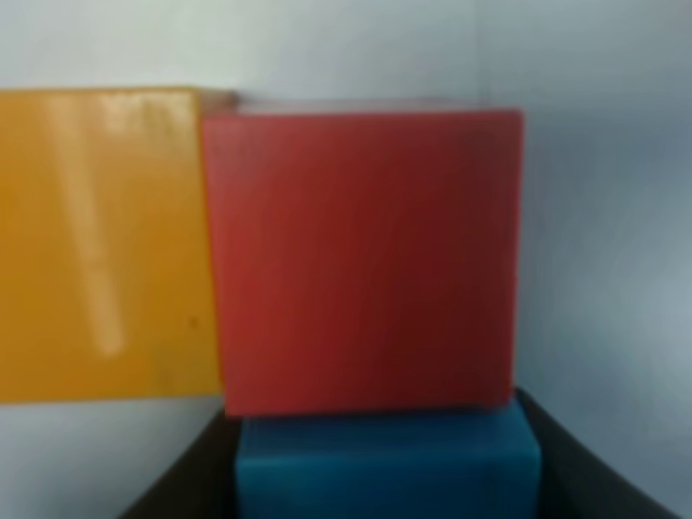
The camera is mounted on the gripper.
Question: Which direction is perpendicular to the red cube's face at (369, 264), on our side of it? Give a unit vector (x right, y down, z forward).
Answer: x=0.07, y=0.26, z=-0.96

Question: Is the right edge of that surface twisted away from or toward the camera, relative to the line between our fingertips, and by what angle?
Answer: 2° away from the camera

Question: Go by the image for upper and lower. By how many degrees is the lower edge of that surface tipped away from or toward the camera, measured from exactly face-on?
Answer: 16° away from the camera

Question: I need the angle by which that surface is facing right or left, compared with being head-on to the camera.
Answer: 6° right

